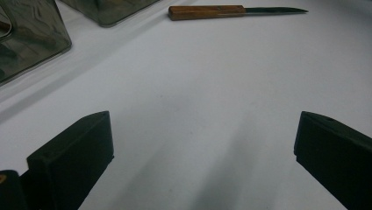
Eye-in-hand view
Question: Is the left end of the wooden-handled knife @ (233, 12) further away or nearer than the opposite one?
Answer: nearer

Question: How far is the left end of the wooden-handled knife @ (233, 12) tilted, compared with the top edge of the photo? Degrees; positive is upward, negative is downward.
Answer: -2

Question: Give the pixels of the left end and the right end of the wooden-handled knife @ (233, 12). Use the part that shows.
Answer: (168, 14) and (307, 10)

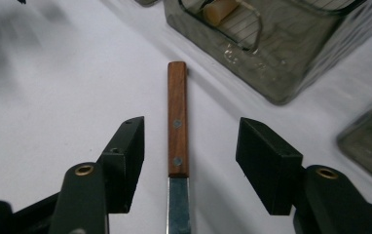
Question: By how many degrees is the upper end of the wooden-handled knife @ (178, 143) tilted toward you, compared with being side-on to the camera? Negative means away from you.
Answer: -23

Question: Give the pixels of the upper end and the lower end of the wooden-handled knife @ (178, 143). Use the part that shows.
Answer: (177, 61) and (179, 233)

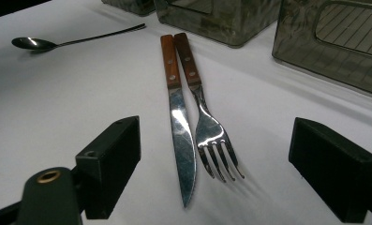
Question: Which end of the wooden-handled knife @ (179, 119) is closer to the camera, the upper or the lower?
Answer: the lower end

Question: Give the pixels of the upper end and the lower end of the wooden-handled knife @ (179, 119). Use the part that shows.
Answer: (166, 35) and (192, 205)

